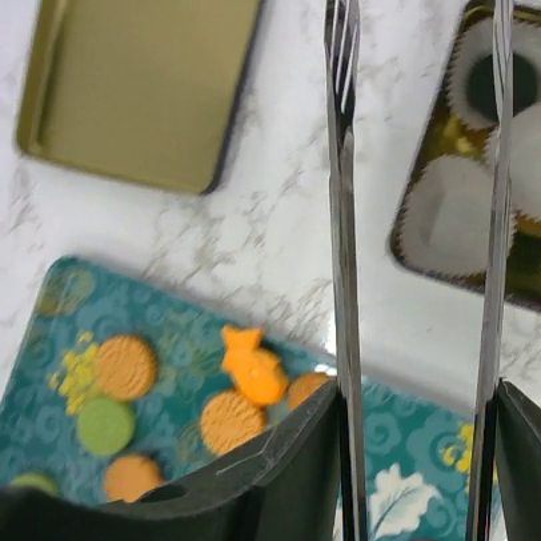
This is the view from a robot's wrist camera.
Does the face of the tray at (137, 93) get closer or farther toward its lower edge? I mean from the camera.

Closer.

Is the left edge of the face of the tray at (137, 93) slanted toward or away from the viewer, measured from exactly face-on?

Away.

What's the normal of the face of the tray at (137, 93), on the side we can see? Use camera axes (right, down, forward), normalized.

[-0.41, -0.11, -0.90]

